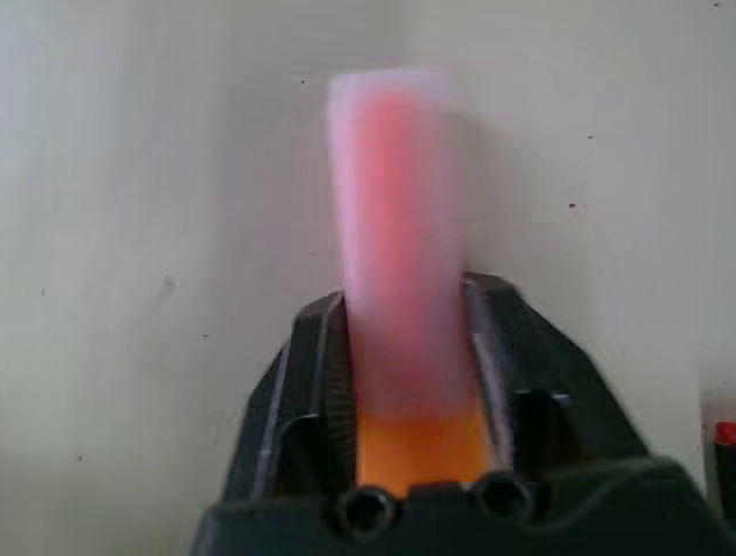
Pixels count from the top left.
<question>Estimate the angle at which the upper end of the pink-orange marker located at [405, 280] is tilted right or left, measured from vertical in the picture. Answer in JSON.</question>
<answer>{"direction": "left", "degrees": 6}</answer>
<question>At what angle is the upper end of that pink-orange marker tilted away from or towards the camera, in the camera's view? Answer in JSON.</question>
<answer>{"direction": "away", "degrees": 5}</answer>
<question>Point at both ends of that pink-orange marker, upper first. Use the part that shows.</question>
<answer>[381, 70] and [428, 492]</answer>
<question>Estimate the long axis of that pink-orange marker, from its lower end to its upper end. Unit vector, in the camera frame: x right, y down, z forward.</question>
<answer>(-0.10, -0.99, 0.09)</answer>
